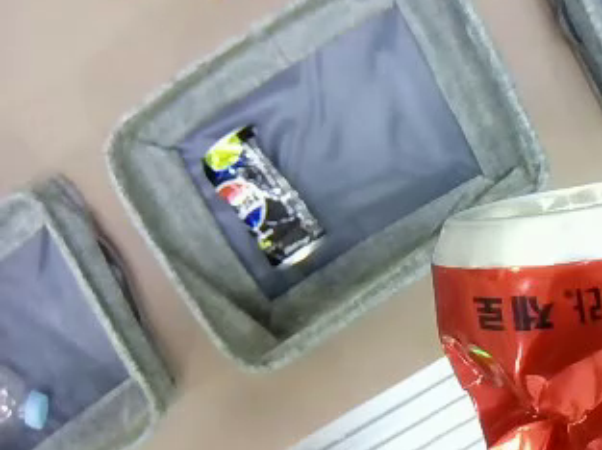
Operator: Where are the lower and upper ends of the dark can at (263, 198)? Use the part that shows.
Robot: (307, 256) and (219, 140)
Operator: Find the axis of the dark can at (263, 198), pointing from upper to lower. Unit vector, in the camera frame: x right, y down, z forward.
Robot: x=0.62, y=0.77, z=0.14
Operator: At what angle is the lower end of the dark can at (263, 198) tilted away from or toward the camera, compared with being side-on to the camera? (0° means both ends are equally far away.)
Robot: 5 deg away from the camera
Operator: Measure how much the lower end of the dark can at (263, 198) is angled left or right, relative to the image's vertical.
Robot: 37 deg right
